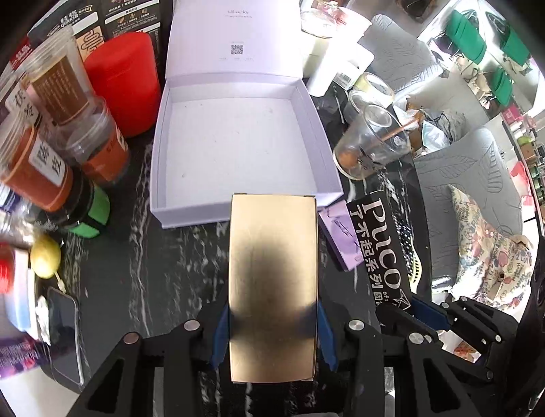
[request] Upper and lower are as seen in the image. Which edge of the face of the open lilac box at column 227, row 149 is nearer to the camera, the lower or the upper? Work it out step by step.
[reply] Normal (right, down, forward): (0.23, -0.32, -0.92)
Result: Lower
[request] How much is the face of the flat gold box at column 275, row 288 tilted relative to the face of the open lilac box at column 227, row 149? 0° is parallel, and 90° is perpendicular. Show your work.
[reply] Normal (right, down, forward): (0.11, -0.24, -0.96)
Other normal: (0.23, -0.32, -0.92)
Result: 9°
